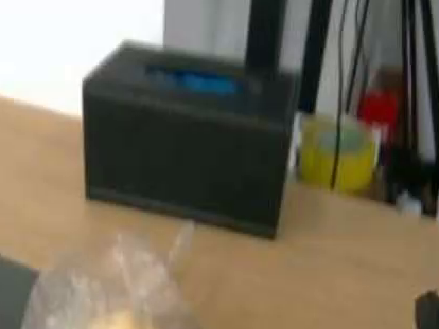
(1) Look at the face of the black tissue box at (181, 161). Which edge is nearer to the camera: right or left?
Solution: right
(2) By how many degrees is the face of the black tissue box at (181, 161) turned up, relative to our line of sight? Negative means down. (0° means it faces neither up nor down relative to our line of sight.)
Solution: -23
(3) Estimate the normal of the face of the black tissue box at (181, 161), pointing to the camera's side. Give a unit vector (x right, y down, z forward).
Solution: (-0.19, 0.37, -0.91)
